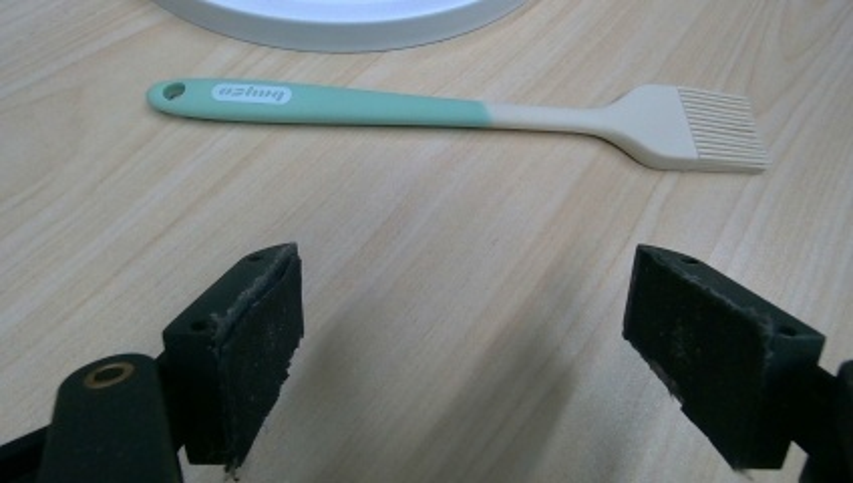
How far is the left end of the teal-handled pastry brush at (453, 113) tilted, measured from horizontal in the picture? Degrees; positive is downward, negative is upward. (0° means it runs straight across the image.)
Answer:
-4
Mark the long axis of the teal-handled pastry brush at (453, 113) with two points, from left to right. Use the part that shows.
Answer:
(148, 95) and (776, 135)
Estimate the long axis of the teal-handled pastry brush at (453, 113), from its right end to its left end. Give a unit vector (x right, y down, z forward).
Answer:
x=-1.00, y=-0.04, z=-0.06
